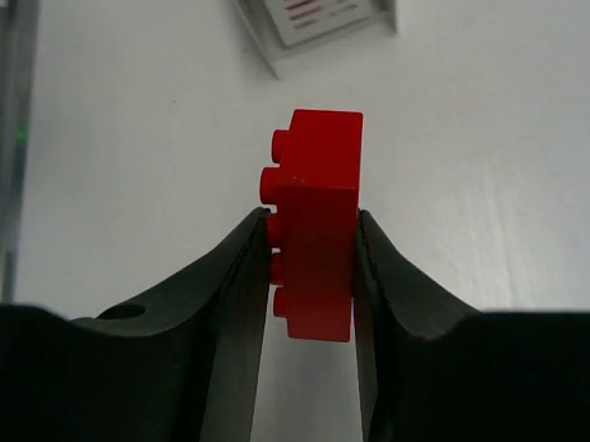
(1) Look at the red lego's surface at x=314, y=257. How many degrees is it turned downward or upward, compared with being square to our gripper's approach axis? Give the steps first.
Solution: Normal (right, down, forward): [-0.16, 0.71, -0.69]
Fingers: [0.05, -0.84, 0.54]
Result: Up by 12°
